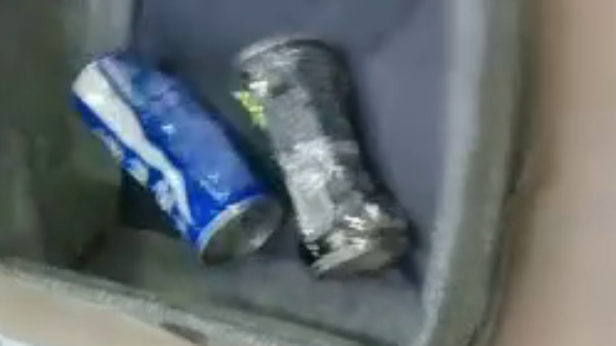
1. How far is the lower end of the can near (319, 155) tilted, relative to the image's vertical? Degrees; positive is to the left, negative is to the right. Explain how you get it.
Ends: lower (361, 276); upper (273, 36)
Result: -20
